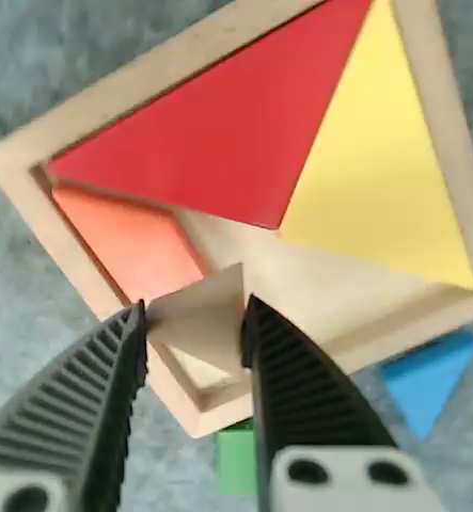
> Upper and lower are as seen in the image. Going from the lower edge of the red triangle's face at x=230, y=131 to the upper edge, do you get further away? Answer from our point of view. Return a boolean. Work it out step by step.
Normal (right, down, forward): x=0.09, y=0.43, z=-0.90
Result: False
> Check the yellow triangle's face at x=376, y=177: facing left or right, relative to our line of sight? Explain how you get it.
Normal (right, down, forward): x=0.15, y=0.41, z=-0.90
Result: Right.
